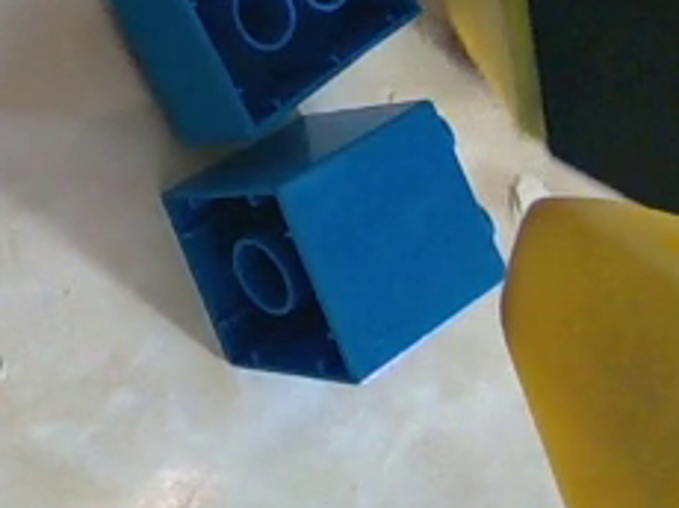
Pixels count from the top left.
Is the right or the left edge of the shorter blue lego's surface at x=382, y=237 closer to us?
Left.
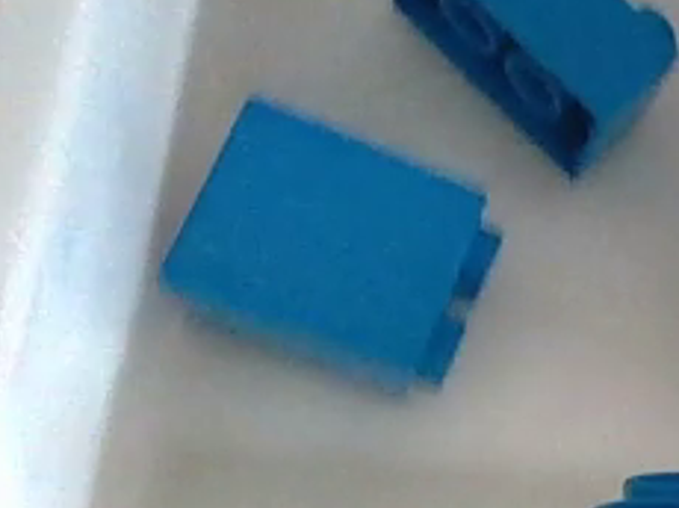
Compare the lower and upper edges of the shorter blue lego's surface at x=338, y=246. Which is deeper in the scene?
Upper.
